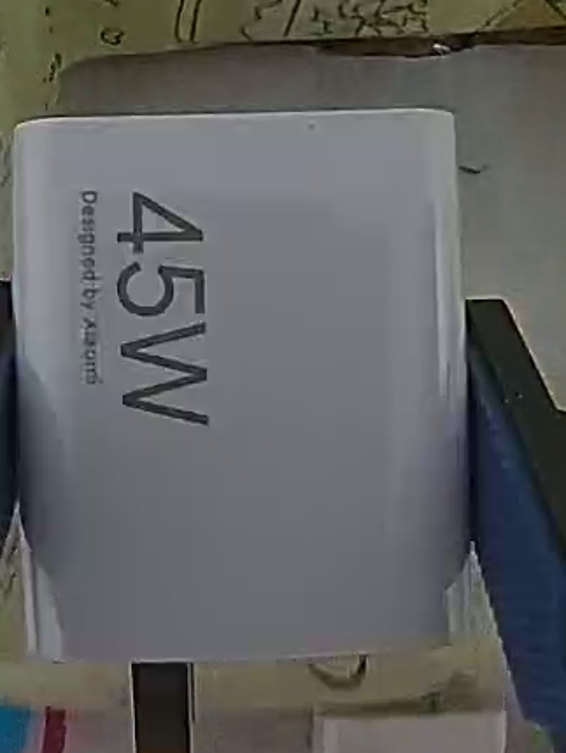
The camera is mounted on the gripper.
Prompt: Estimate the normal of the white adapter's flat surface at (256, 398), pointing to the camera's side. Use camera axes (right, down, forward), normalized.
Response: [0.02, 0.05, -1.00]

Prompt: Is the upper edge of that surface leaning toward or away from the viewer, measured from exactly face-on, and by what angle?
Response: Toward the viewer by 4°.

